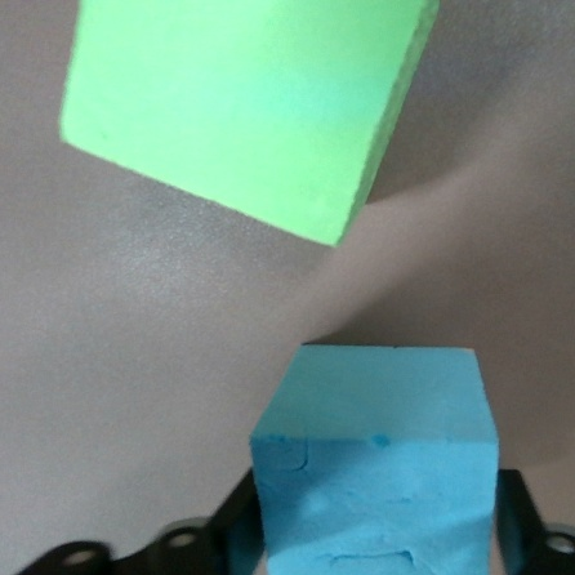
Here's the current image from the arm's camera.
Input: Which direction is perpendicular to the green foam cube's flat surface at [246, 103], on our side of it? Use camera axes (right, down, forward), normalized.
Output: (-0.26, 0.28, -0.92)
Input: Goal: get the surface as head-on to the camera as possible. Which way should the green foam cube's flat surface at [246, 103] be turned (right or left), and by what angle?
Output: Turn it 19° right.
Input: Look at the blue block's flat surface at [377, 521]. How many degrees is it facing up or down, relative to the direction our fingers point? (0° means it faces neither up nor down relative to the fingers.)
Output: 13° down.
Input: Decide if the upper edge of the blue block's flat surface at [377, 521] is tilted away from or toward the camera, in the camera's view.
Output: Toward.
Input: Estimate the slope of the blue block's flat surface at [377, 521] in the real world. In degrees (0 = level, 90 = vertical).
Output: 2°.
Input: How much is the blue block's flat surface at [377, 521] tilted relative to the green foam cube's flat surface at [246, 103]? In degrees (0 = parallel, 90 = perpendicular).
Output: 1°.
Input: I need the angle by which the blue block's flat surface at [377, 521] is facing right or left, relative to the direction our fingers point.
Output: 2° left.
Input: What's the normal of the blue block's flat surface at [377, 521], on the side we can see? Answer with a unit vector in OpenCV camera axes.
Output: (-0.26, 0.26, -0.93)
